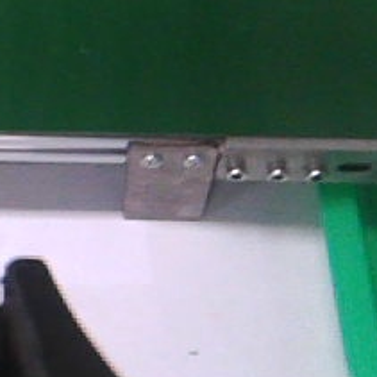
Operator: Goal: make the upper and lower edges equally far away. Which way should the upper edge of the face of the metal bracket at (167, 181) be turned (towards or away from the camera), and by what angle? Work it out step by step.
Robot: Normal (right, down, forward): (0.06, 0.90, -0.44)
Result: turn it away from the camera by 64 deg
